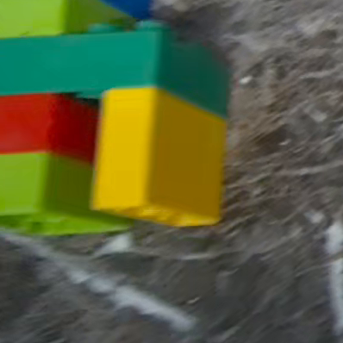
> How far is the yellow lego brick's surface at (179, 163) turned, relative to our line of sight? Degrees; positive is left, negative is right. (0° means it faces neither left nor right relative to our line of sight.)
-51
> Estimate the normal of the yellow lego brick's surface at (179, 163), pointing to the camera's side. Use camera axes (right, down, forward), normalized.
[0.77, -0.08, -0.64]
